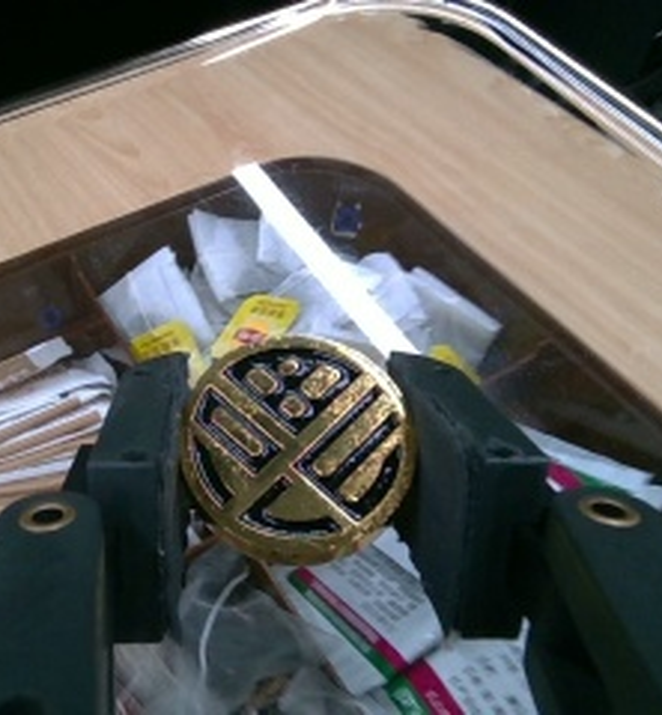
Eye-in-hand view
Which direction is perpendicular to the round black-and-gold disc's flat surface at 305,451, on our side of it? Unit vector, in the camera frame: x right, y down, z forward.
(0.03, -0.50, -0.87)
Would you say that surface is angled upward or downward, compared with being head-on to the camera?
up
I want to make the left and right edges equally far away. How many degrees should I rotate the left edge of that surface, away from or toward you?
0°
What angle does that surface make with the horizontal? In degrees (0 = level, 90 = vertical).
9°
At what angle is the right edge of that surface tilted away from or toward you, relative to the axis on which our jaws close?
toward by 6°
